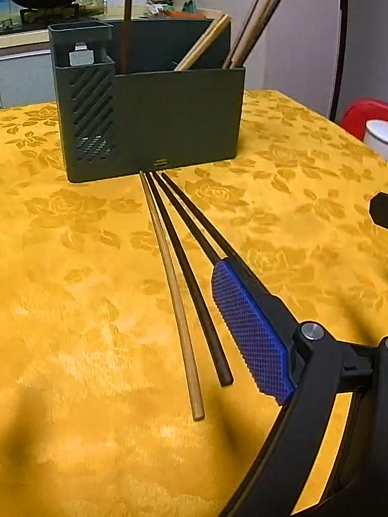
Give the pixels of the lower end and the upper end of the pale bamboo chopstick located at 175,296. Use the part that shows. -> 201,420 and 143,171
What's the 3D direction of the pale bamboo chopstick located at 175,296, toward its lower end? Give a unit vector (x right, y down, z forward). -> x=0.25, y=0.70, z=-0.67
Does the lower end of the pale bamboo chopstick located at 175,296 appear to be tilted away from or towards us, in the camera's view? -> Towards.
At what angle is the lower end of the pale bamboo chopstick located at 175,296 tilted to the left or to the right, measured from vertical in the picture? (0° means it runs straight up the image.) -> Right by 13°.
